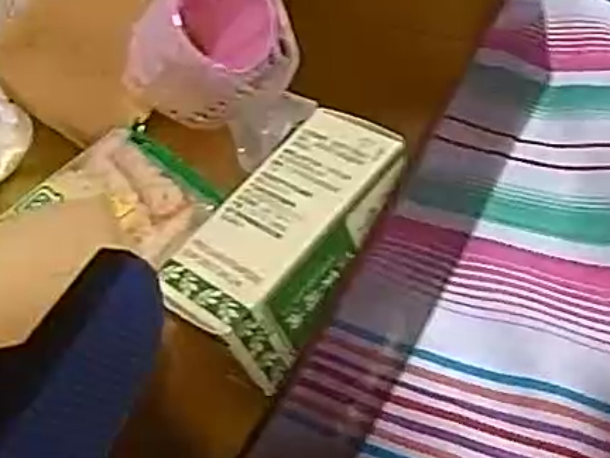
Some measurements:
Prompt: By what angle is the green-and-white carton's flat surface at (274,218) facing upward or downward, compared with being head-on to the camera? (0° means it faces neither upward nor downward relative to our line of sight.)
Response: 40° upward

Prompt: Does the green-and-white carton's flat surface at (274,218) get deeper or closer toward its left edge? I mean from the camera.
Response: deeper

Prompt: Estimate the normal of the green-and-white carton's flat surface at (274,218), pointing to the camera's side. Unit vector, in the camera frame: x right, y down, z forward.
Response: (-0.27, -0.60, -0.75)

